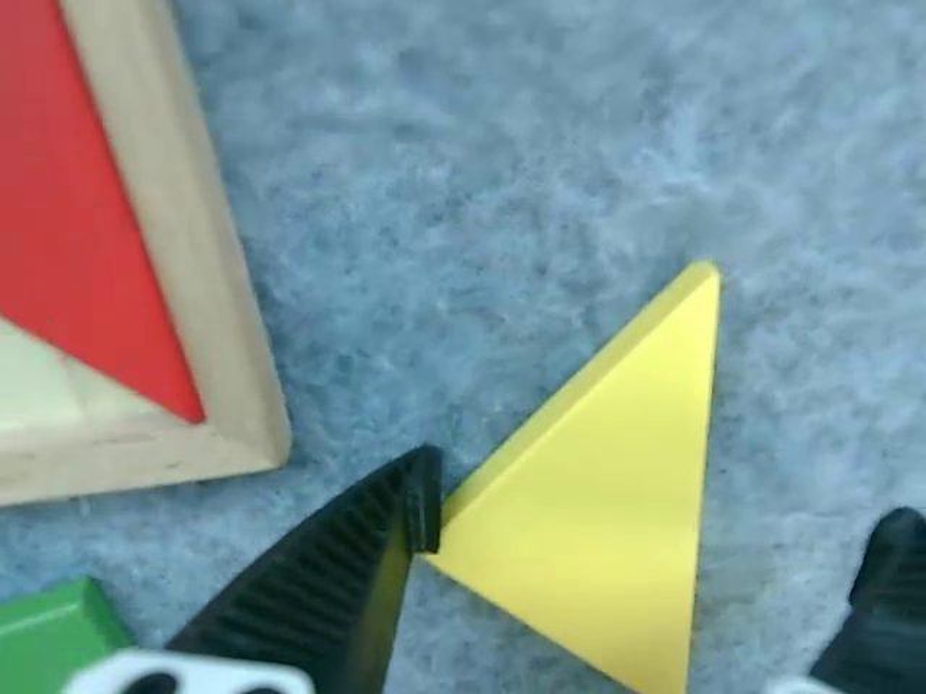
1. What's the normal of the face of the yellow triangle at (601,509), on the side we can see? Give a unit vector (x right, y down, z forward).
[-0.02, 0.39, -0.92]
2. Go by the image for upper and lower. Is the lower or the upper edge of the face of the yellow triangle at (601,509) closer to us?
The upper edge
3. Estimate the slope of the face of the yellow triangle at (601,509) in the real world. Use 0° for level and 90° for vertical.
3 deg
